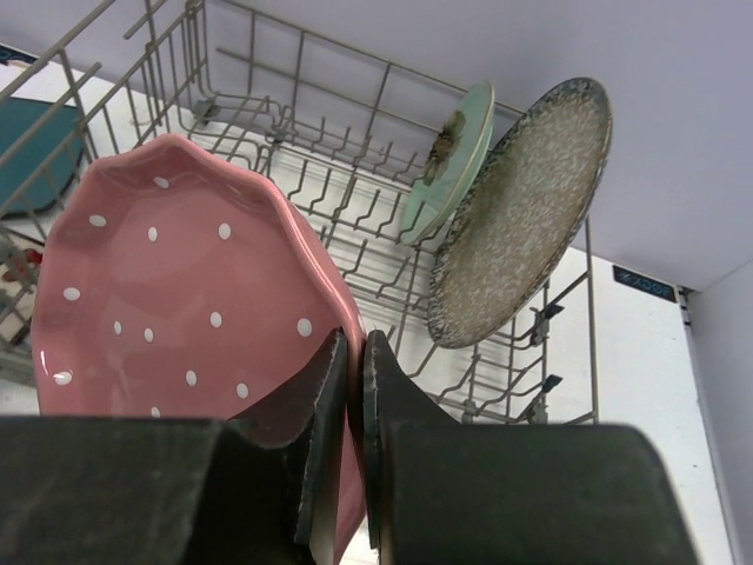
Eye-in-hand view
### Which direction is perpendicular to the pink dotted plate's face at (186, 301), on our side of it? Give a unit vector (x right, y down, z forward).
[-0.45, -0.01, -0.89]

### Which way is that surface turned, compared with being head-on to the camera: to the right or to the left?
Left.

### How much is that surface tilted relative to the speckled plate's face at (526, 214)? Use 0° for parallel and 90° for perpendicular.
54 deg.

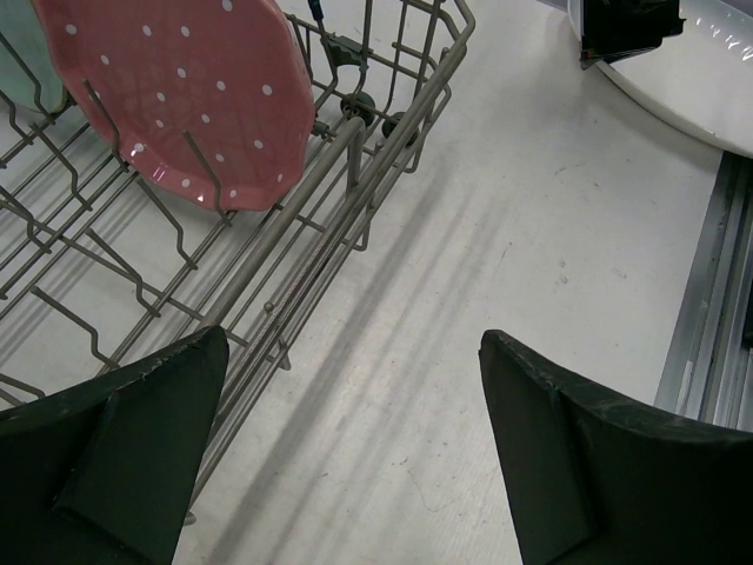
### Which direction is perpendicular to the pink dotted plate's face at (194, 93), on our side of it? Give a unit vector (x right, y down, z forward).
[-0.32, 0.69, -0.65]

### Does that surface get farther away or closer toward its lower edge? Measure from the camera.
Farther away.

